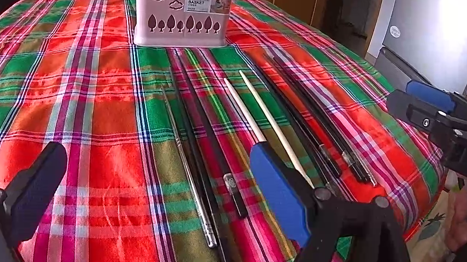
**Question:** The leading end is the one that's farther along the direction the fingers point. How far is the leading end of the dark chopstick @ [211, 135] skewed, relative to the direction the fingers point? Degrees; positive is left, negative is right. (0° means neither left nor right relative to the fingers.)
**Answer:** 8

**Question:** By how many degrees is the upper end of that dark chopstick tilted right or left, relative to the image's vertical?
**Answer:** Left by 23°.

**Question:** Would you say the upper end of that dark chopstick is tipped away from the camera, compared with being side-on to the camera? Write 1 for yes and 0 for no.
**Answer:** 1

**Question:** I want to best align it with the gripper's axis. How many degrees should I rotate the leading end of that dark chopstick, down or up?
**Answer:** Turn it down by 18°.

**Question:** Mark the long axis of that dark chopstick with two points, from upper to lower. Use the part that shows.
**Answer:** [175, 53] and [244, 218]

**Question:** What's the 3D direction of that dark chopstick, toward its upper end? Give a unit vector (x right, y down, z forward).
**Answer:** [-0.37, -0.70, 0.61]

